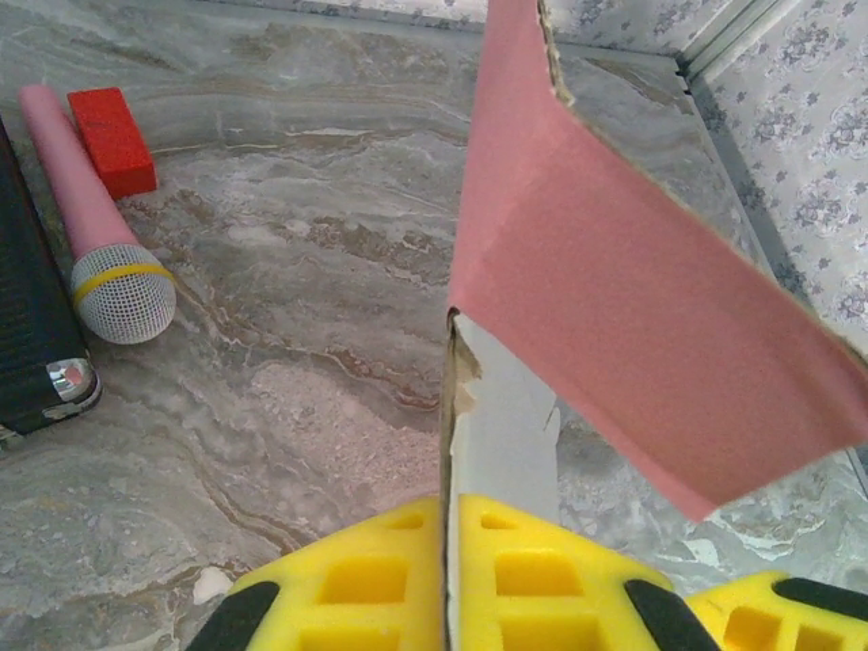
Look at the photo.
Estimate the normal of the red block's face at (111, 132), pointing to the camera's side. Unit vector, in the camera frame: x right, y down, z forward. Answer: x=0.37, y=-0.32, z=-0.87
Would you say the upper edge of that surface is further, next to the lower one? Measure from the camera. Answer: yes
